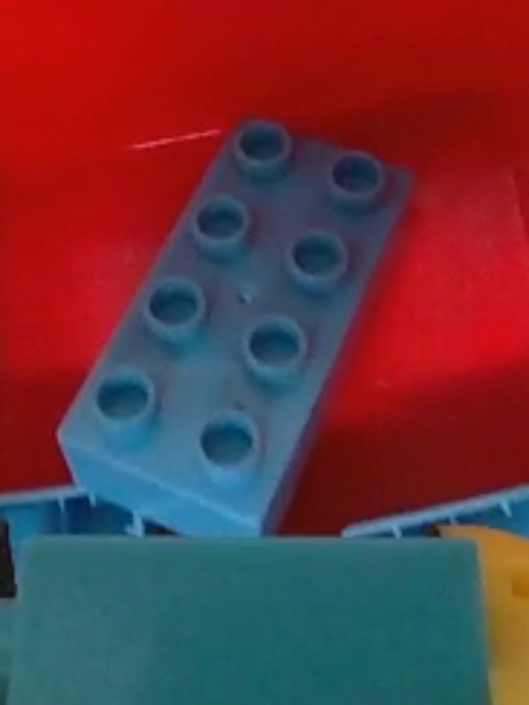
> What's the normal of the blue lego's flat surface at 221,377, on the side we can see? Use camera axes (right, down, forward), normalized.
[0.02, -0.39, -0.92]
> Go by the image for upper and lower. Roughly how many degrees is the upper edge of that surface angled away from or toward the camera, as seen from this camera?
22° away
